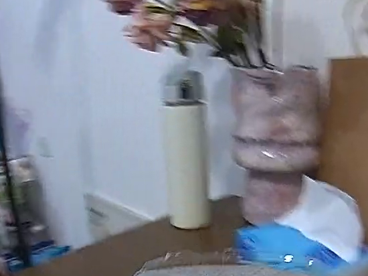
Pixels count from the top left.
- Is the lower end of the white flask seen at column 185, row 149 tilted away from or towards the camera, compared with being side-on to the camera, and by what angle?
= 13 deg away
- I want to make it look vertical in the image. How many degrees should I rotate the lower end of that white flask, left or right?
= Turn it 2 deg left
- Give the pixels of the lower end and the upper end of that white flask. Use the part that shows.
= column 188, row 229 and column 183, row 68
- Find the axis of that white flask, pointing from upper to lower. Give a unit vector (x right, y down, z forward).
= [0.04, 0.98, 0.20]
